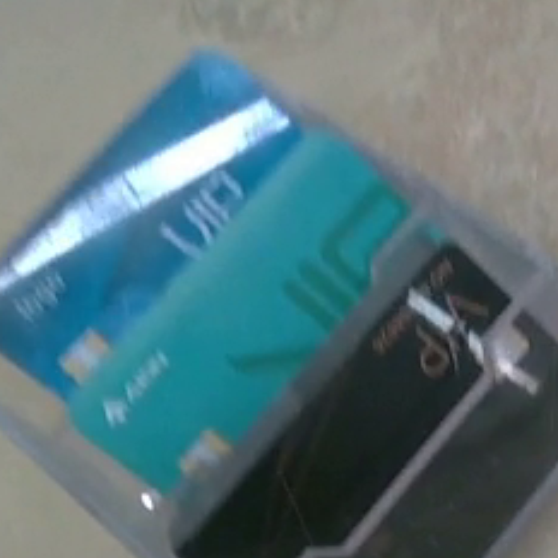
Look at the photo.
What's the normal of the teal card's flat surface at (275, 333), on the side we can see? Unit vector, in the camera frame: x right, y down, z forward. [-0.02, -0.18, -0.98]
